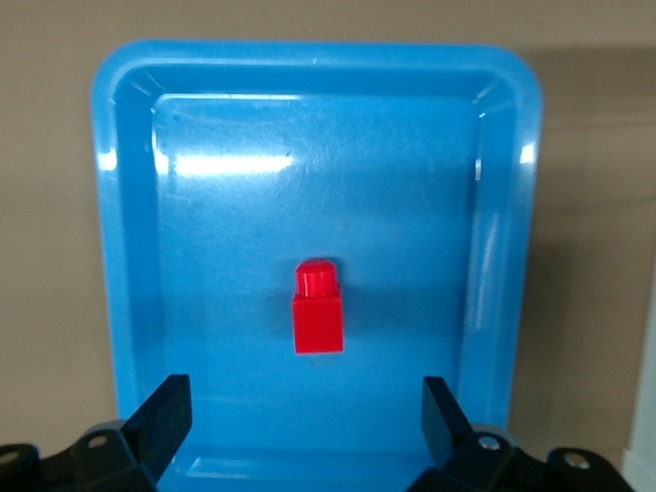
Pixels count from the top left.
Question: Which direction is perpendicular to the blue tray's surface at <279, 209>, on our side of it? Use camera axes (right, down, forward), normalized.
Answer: [-0.02, 0.18, -0.98]

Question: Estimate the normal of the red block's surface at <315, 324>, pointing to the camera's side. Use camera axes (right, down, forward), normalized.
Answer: [0.07, 0.12, -0.99]

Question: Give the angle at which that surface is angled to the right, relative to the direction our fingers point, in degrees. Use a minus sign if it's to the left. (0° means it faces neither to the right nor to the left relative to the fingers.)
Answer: 4

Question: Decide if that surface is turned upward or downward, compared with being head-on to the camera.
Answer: downward

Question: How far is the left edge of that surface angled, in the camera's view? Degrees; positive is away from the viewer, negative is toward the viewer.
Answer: -2

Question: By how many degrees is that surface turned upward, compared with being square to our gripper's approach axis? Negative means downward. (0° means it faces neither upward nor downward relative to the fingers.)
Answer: -3

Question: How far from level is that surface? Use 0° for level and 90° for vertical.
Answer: 6°

